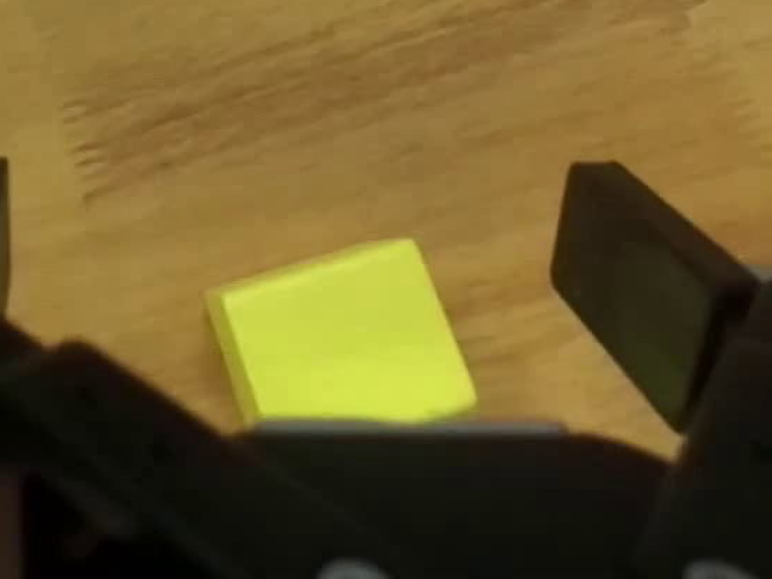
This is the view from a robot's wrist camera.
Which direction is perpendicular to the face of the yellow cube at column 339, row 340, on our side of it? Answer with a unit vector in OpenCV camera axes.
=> x=0.17, y=-0.16, z=-0.97
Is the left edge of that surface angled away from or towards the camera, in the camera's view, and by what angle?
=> 8 deg towards the camera
